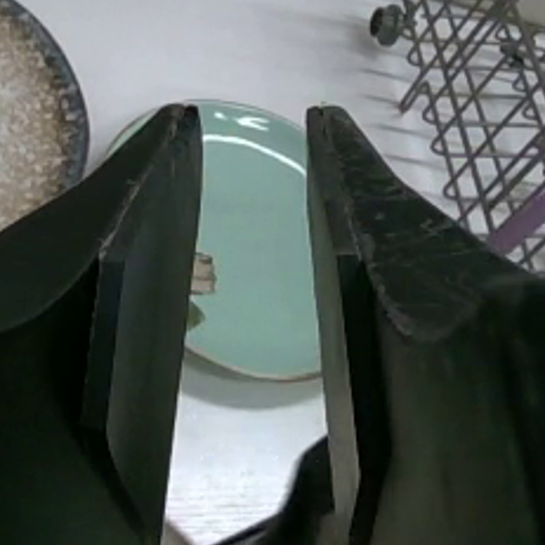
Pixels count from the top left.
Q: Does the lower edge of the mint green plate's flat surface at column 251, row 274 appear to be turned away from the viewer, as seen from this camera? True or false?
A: False
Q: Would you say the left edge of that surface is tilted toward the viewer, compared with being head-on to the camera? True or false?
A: True
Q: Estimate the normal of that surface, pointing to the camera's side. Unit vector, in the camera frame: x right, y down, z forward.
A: x=0.38, y=-0.51, z=-0.77
